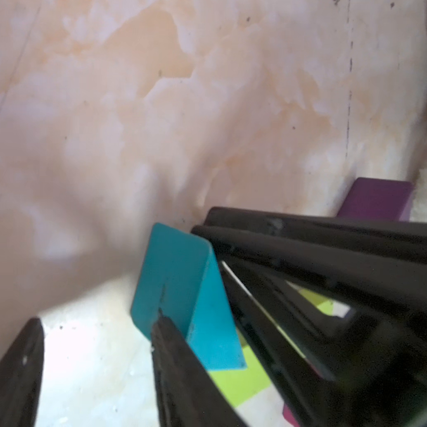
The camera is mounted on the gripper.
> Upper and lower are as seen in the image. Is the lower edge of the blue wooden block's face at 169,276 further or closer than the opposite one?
closer
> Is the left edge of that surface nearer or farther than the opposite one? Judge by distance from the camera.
farther
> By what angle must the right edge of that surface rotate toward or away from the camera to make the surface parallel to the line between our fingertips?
turn it 53 deg away from the camera
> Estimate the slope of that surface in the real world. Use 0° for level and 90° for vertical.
88 deg
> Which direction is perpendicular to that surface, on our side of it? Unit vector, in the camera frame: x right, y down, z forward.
[-0.54, -0.24, -0.80]
